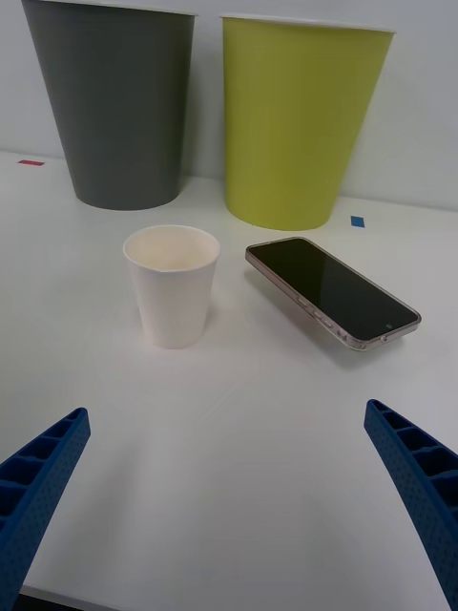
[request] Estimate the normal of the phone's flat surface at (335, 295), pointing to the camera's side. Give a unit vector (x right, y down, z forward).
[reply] (0.08, -0.80, -0.60)
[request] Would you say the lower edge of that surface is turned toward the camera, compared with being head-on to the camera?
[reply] yes
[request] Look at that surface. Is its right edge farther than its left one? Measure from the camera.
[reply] yes
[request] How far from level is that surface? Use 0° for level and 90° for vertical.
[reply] 0°
